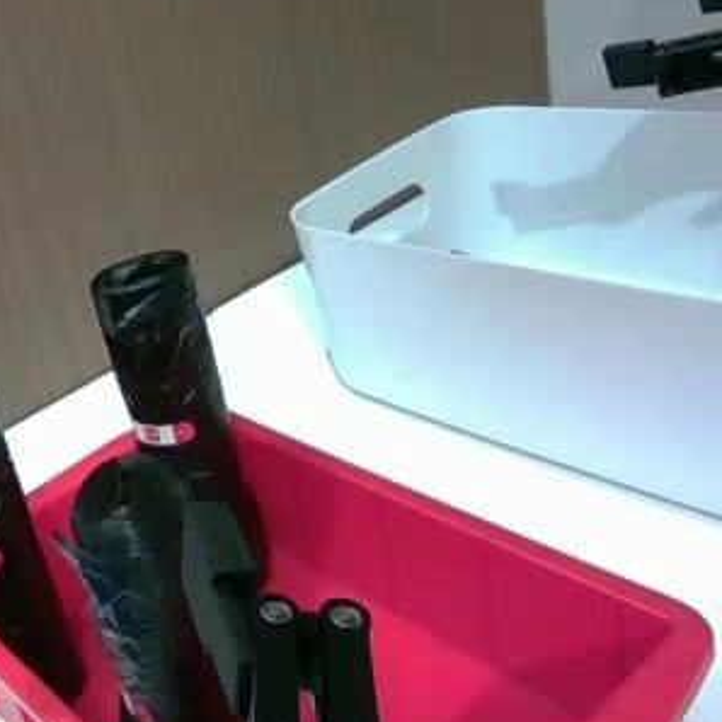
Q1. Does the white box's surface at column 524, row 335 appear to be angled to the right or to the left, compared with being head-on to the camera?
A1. left

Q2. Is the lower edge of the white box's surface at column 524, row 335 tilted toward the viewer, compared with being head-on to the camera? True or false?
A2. false

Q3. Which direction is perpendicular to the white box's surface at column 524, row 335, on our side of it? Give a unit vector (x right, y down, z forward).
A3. x=-0.61, y=0.55, z=-0.57

